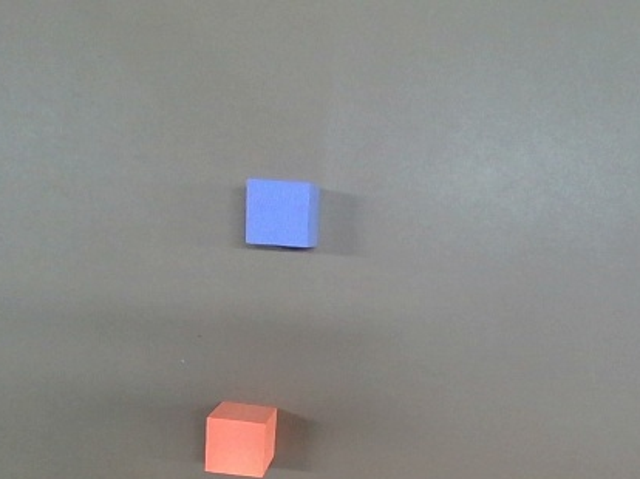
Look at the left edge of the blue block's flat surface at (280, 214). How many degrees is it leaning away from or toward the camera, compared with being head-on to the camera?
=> 13 deg away from the camera
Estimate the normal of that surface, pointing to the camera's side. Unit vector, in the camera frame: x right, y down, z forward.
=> [-0.17, 0.02, -0.99]
